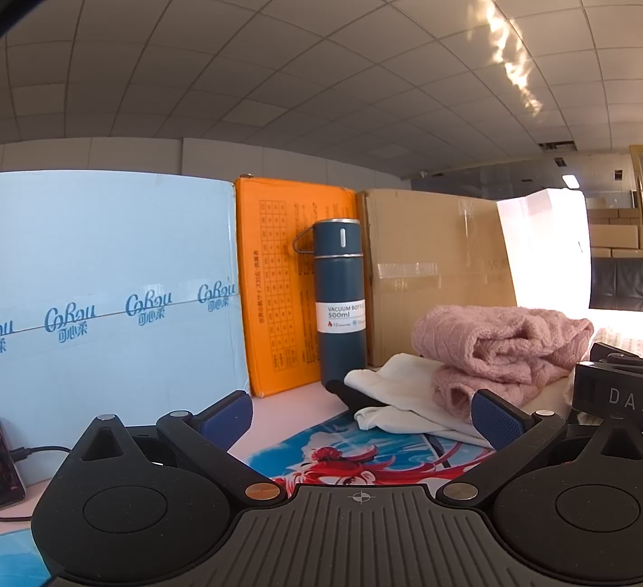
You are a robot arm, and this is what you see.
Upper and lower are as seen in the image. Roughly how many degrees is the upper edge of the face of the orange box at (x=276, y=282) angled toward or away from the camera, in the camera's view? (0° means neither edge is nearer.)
Away by 2°.
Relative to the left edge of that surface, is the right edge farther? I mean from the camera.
Yep.
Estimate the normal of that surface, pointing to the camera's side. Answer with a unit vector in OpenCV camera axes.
[0.60, 0.00, -0.80]
